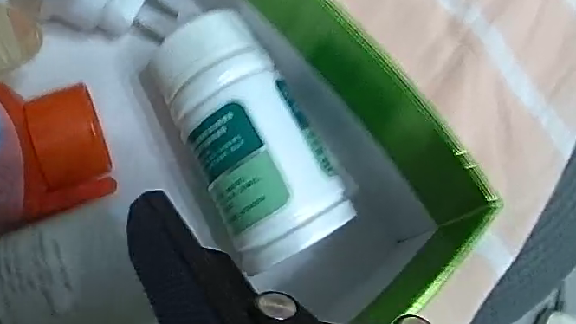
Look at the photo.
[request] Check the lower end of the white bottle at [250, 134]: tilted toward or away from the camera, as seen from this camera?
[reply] Toward.
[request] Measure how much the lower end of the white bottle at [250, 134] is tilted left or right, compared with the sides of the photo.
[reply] 26° right.
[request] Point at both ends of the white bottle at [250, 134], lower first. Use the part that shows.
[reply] [303, 250] and [189, 21]
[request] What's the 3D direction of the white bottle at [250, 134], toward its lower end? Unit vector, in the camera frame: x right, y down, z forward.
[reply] x=0.47, y=0.87, z=-0.18
